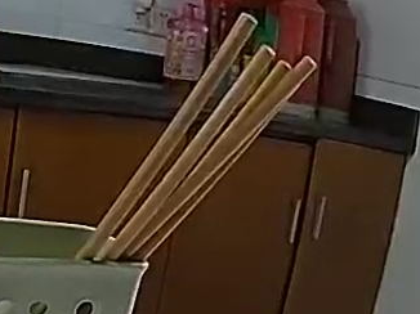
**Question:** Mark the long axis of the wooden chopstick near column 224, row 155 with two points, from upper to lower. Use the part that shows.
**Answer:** column 306, row 52 and column 136, row 256

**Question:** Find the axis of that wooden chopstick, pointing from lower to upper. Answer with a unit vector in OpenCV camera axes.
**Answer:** x=0.65, y=-0.74, z=-0.17

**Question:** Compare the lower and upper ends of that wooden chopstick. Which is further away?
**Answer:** lower

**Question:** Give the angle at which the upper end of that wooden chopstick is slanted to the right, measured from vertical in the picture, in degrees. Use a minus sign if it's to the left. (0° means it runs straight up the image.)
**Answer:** 40

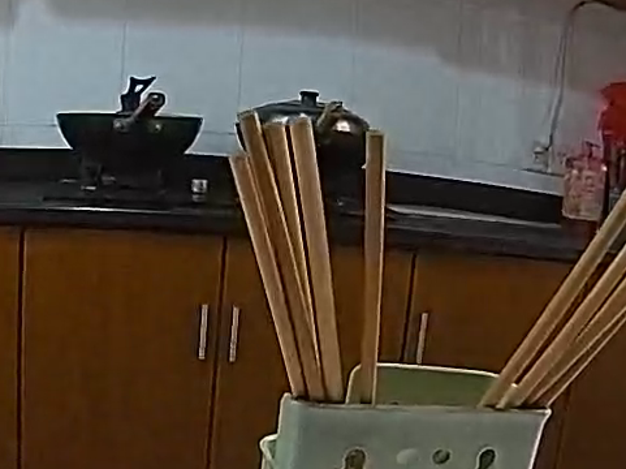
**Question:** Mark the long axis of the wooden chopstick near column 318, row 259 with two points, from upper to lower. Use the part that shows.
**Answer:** column 298, row 116 and column 335, row 402

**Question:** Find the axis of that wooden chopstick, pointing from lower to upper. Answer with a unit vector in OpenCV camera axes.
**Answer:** x=-0.11, y=-0.87, z=-0.48

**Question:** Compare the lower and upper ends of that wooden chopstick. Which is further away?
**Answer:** lower

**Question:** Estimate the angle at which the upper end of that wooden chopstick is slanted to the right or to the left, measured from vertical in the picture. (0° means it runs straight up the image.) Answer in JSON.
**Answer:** {"direction": "left", "degrees": 7}

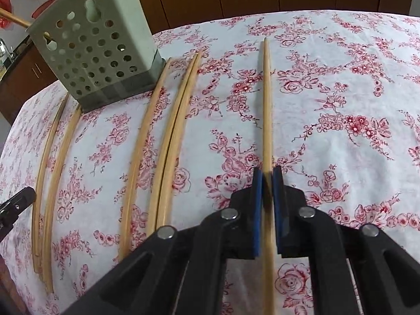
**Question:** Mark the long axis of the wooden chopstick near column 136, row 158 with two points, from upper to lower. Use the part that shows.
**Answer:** column 170, row 58 and column 123, row 261

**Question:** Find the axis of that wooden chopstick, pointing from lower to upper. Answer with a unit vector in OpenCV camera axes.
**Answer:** x=0.06, y=-0.88, z=0.48

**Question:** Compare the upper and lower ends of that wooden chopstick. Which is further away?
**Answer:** upper

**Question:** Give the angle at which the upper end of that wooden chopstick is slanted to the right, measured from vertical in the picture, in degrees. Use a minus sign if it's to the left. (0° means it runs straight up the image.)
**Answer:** 13

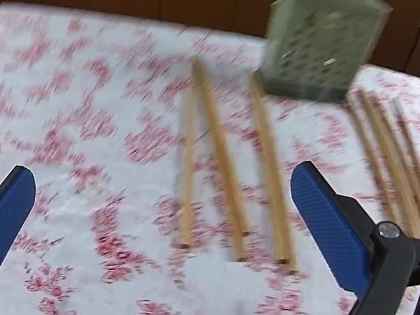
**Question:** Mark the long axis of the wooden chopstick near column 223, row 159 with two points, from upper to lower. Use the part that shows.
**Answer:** column 196, row 58 and column 247, row 259

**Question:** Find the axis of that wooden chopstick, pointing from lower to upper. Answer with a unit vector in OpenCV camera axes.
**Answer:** x=-0.16, y=-0.75, z=0.64

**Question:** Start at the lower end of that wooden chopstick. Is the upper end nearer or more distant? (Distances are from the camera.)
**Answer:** more distant

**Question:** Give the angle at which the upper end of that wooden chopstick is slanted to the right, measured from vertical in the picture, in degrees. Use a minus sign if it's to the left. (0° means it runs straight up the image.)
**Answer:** -14

